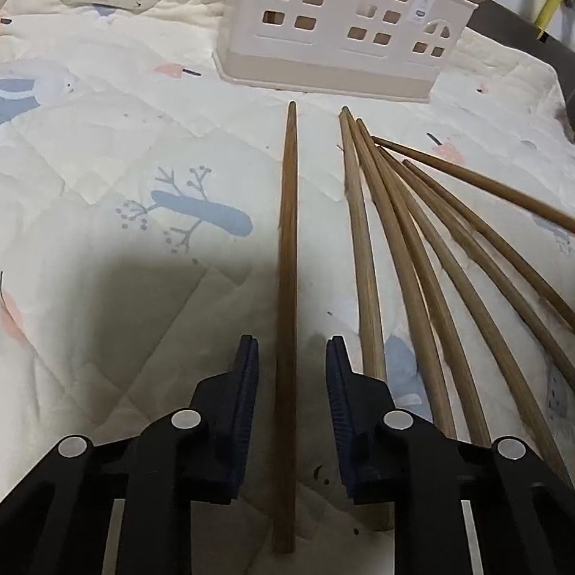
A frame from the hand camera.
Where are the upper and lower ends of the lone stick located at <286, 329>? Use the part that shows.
<291, 102> and <283, 553>
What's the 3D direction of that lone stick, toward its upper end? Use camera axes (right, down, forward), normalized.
(0.02, -0.84, 0.55)
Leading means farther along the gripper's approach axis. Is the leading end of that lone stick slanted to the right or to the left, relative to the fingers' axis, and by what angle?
right by 1°
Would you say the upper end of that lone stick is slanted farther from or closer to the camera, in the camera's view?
farther
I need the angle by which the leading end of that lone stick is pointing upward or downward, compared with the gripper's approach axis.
up by 36°
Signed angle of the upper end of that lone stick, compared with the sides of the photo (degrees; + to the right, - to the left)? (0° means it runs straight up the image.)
1
